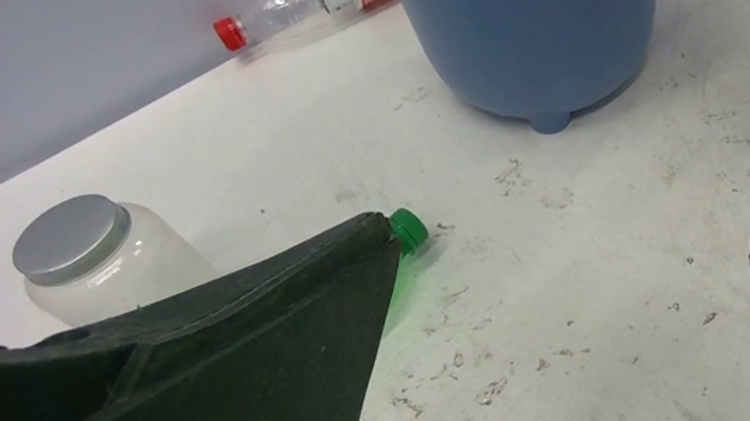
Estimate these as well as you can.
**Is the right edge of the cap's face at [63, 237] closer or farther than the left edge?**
closer

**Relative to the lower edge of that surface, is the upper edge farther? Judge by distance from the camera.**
yes

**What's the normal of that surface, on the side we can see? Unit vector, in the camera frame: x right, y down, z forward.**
(-0.32, -0.54, -0.78)

